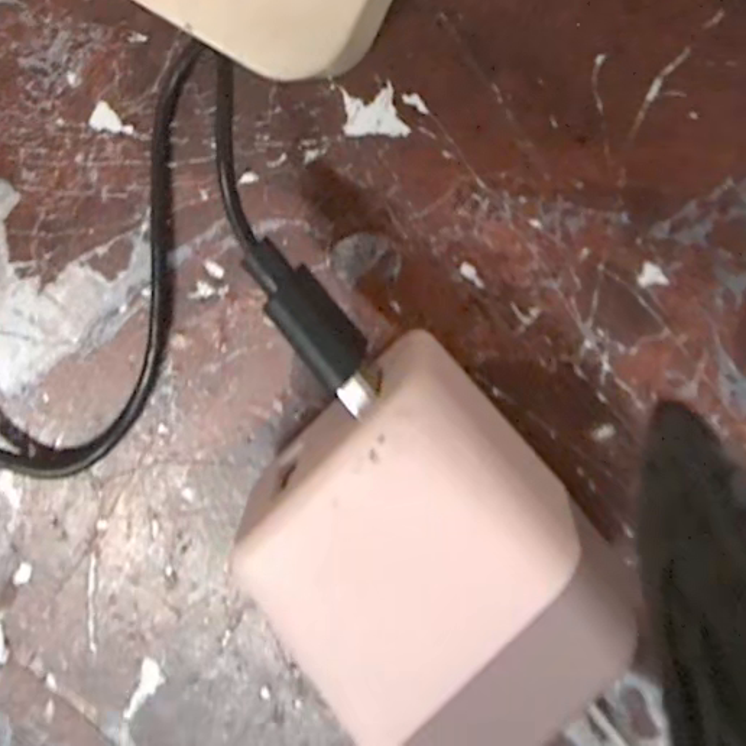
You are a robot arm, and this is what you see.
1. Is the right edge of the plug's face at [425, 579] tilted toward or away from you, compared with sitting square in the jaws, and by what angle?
10 deg toward
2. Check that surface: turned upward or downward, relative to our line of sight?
down
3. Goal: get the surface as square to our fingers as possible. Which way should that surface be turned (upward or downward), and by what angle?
turn it 33 deg down
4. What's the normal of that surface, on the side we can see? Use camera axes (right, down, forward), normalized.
(-0.11, 0.32, -0.94)
